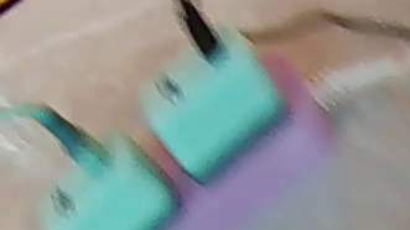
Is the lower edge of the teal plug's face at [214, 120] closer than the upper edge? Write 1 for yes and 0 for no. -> 0
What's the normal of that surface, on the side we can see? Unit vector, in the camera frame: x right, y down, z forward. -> x=0.34, y=0.55, z=-0.77
